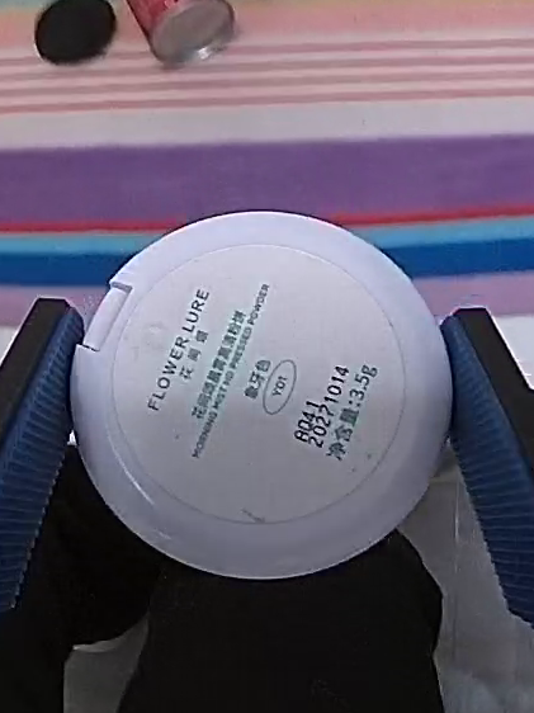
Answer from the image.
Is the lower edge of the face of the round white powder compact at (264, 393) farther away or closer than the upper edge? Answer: Closer
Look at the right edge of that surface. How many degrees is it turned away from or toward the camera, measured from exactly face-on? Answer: Away from the camera by 2 degrees
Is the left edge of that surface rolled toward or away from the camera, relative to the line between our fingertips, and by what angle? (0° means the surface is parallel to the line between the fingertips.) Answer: Toward the camera by 1 degree
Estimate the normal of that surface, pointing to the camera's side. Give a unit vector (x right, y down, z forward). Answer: (0.03, -0.21, -0.98)
